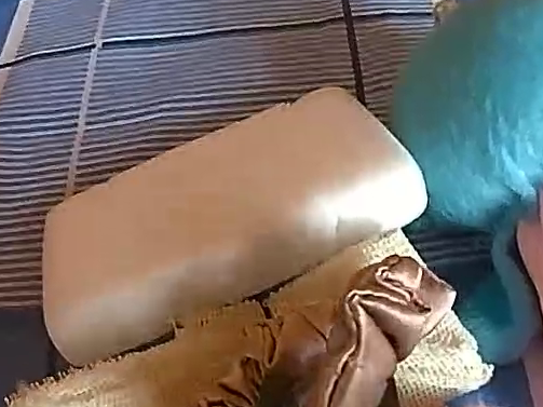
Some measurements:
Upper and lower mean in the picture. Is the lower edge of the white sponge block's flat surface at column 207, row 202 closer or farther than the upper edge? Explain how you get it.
Normal (right, down, forward): x=-0.29, y=-0.75, z=-0.60
Result: closer

